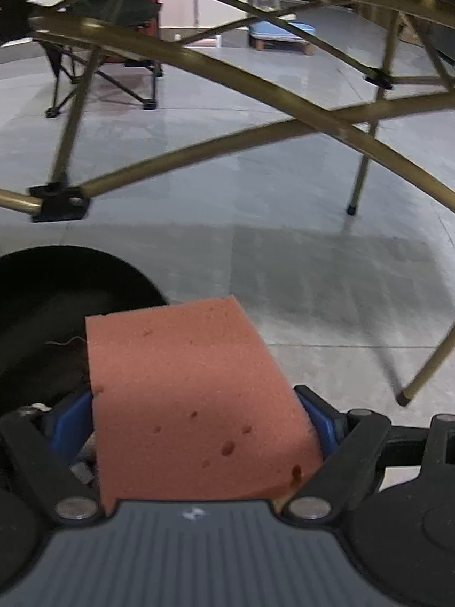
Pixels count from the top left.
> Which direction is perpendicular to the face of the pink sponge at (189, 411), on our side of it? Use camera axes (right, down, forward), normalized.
[0.04, -0.81, -0.58]
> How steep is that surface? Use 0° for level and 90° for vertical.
16°
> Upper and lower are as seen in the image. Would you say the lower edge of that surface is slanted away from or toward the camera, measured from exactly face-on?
Toward the camera
